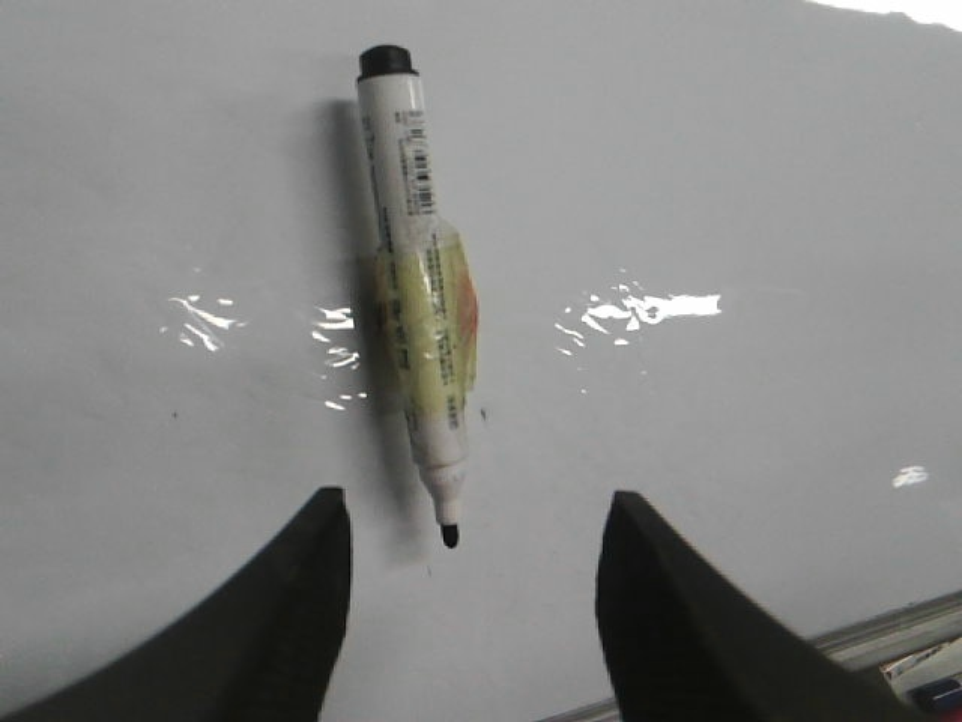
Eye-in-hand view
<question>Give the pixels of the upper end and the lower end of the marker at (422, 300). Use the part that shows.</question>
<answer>(387, 44) and (455, 546)</answer>
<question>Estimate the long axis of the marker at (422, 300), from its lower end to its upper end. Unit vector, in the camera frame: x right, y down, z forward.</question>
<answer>[-0.12, -0.98, -0.16]</answer>
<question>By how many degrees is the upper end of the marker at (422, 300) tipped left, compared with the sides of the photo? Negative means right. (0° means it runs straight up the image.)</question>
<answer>8</answer>
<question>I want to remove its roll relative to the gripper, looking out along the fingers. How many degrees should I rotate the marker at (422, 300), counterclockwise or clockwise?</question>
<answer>Turn it clockwise by 10 degrees.</answer>
